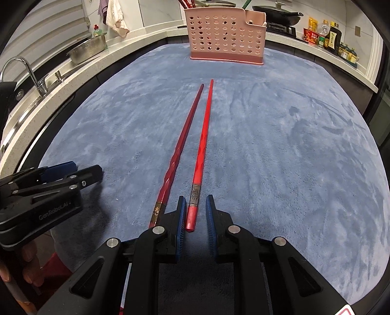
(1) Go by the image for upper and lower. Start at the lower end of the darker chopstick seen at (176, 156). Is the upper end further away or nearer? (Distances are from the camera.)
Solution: Further away.
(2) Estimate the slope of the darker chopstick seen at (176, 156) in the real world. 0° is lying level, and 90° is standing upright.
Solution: 1 degree.
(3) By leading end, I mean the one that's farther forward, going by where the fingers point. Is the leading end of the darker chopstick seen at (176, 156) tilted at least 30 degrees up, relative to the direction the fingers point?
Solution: Yes.
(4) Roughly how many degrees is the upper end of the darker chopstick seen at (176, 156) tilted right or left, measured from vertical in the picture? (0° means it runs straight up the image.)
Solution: 18 degrees right.
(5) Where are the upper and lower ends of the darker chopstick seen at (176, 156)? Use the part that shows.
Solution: (202, 83) and (154, 229)
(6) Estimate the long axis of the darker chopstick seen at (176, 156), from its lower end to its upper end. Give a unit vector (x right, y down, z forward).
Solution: x=0.20, y=-0.80, z=0.56
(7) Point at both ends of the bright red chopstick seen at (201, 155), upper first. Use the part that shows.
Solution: (212, 79) and (189, 232)
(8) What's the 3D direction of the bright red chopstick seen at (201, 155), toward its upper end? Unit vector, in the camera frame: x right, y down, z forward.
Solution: x=0.15, y=-0.80, z=0.58
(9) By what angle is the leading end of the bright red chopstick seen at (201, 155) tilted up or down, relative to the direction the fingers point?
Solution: 42 degrees up.
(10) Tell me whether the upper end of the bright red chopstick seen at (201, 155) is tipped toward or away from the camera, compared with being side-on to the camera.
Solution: Away.
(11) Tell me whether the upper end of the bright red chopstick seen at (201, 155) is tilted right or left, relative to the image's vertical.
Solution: Right.
